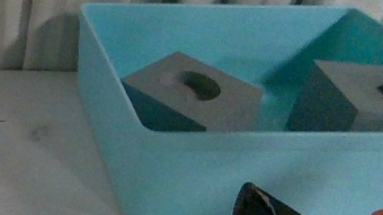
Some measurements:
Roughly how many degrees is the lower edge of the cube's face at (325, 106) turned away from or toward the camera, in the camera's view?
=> 5 degrees toward the camera
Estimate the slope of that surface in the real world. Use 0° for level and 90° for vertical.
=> 88 degrees
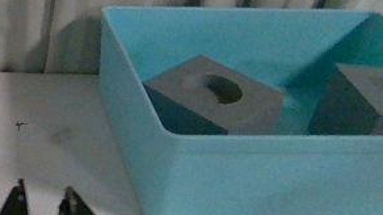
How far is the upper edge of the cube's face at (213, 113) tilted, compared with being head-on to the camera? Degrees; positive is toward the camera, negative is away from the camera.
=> -54
